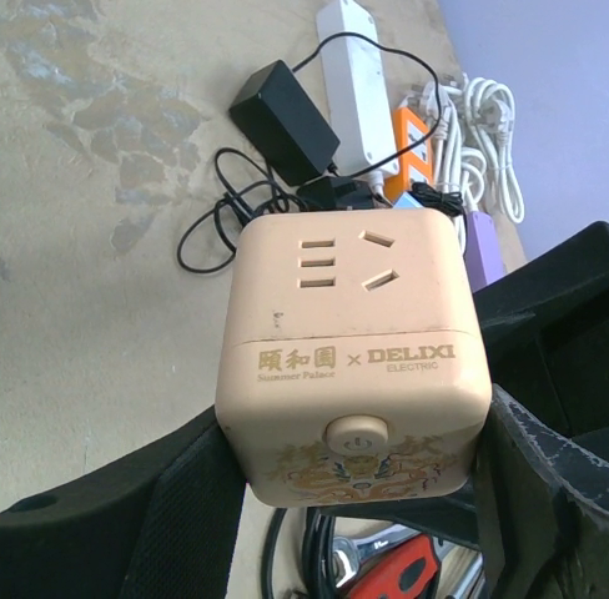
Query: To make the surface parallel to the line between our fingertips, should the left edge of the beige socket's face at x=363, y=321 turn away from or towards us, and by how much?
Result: Turn it away from us by 2 degrees.
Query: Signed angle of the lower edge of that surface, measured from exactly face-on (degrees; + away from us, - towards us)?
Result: -30
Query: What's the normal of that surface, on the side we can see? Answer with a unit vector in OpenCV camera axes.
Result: (-0.10, -0.54, -0.84)
